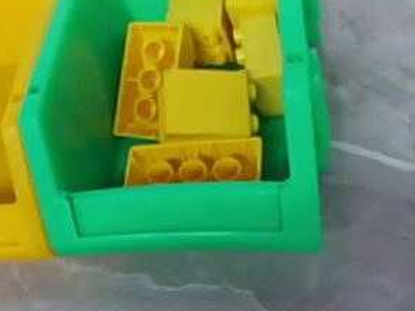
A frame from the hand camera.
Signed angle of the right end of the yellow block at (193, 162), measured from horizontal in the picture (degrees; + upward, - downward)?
2

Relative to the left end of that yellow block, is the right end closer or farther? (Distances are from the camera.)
Closer

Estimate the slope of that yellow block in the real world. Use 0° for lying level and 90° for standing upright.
3 degrees

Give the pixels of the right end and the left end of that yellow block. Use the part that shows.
(262, 160) and (123, 166)

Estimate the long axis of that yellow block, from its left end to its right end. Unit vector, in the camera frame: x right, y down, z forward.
[0.97, -0.05, -0.24]

